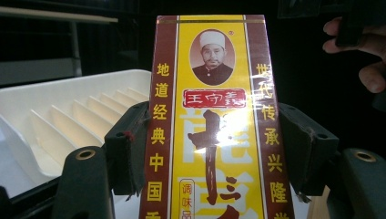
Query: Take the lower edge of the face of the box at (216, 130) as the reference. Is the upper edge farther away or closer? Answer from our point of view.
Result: farther away
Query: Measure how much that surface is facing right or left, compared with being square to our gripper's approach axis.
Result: left by 2 degrees
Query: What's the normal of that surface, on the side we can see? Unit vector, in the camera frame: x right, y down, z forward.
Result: (-0.03, -0.37, -0.93)
